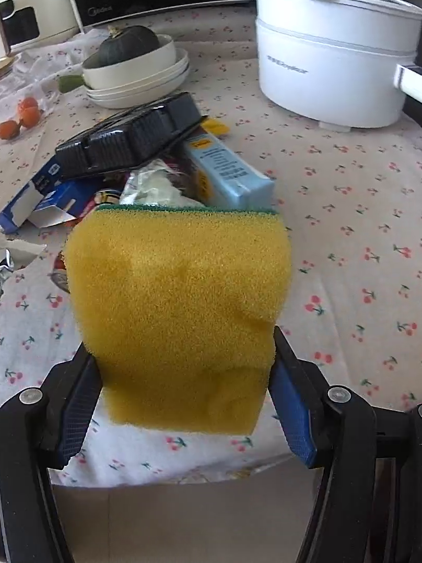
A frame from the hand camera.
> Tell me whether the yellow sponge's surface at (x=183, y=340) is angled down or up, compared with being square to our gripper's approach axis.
down
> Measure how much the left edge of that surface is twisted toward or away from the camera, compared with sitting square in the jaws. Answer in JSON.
{"direction": "away", "degrees": 5}
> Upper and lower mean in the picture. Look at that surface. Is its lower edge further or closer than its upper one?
further
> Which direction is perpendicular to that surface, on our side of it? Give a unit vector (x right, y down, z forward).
(-0.02, 0.55, -0.83)
